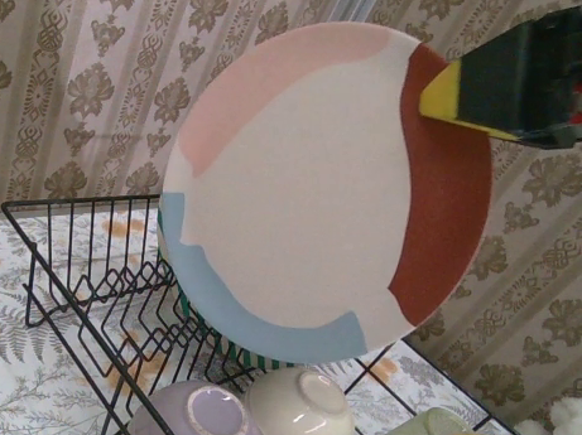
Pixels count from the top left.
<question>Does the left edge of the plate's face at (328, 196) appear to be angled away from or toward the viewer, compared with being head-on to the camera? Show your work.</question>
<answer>Normal (right, down, forward): [-0.39, -0.11, -0.92]
Result: away from the viewer</answer>
